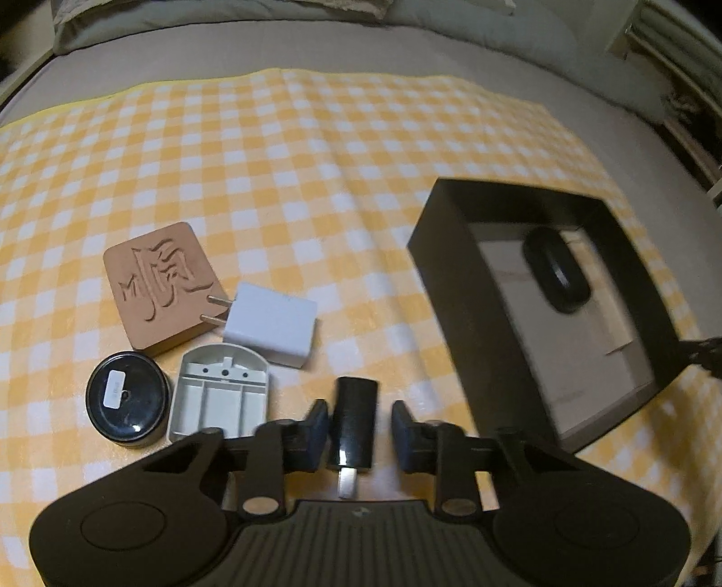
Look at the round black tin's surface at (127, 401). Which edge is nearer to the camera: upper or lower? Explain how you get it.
Normal (right, down, forward): [0.30, -0.53, -0.79]
Result: Lower.
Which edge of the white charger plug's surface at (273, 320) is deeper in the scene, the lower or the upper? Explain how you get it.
Normal (right, down, forward): [0.41, -0.47, -0.78]
Result: Upper.
